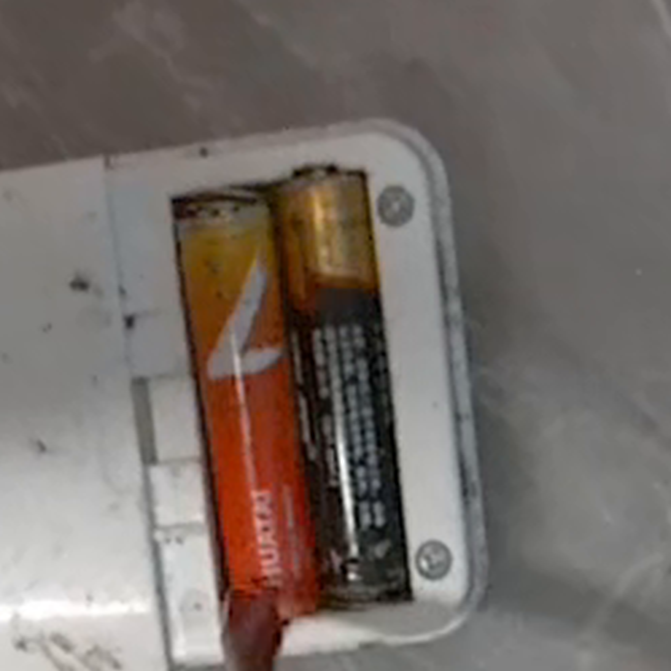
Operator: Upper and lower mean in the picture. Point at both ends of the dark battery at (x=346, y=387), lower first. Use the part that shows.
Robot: (x=368, y=605) and (x=323, y=166)
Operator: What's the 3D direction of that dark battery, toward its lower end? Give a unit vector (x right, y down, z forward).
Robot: (0.11, 0.99, -0.07)
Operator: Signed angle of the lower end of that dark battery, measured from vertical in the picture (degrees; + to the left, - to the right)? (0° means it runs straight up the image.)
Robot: -6
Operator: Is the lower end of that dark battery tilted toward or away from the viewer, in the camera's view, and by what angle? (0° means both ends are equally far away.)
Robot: Toward the viewer by 3 degrees.
